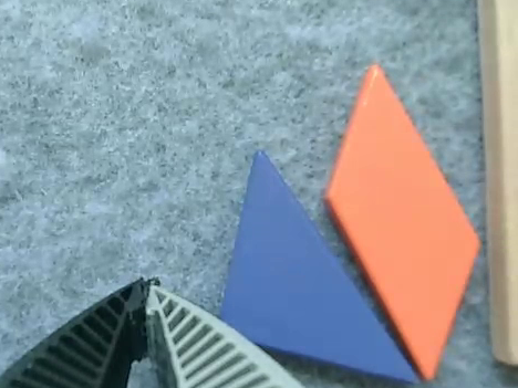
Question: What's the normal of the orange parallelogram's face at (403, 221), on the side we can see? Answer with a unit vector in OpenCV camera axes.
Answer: x=0.04, y=-0.11, z=-0.99

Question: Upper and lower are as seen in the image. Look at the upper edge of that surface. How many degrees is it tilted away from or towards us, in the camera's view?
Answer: 3° away from us.

